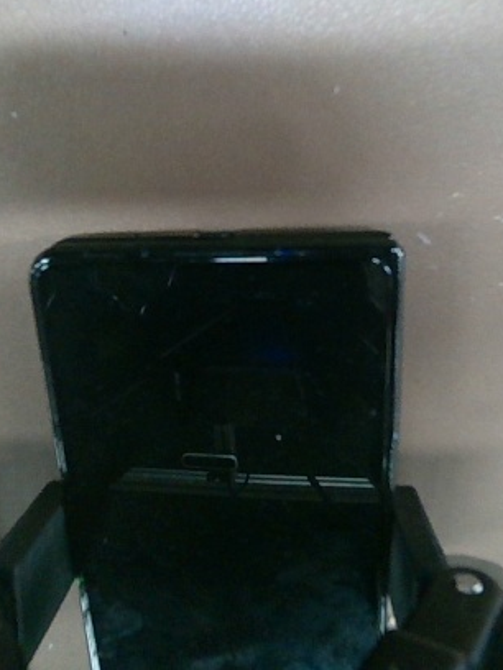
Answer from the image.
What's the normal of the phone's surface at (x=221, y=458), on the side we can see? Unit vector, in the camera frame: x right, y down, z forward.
[-0.08, 0.37, -0.93]

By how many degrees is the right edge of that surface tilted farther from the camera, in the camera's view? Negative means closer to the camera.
-8

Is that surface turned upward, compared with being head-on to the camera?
no

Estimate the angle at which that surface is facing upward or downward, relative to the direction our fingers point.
10 degrees downward

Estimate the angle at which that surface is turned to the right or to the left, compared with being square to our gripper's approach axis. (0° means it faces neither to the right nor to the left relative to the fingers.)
3 degrees to the left

